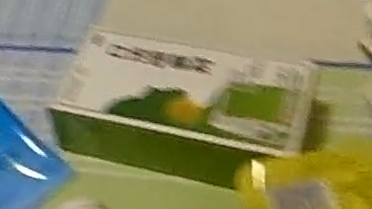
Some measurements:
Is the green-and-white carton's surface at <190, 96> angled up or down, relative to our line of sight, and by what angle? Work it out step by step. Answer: Normal (right, down, forward): [-0.06, -0.63, -0.78]
Result: 40 deg up
